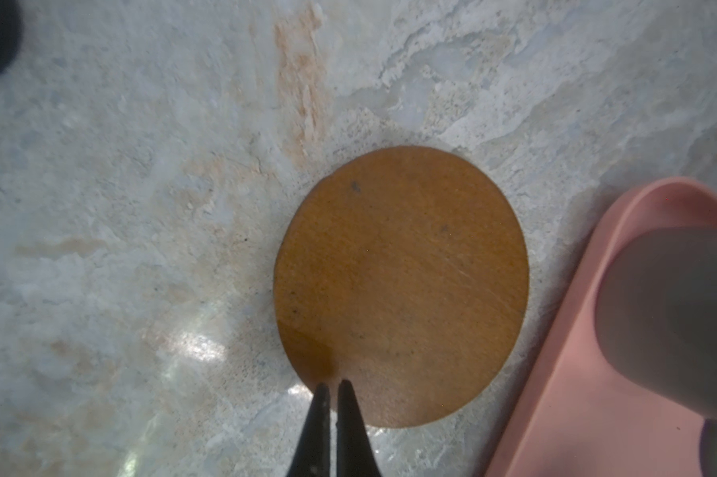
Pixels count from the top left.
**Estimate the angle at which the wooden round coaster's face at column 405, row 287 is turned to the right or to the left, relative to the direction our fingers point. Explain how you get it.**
Normal (right, down, forward): x=0.24, y=0.08, z=-0.97
Fingers: x=-0.10, y=-0.44, z=0.89
Result: 9 deg right.

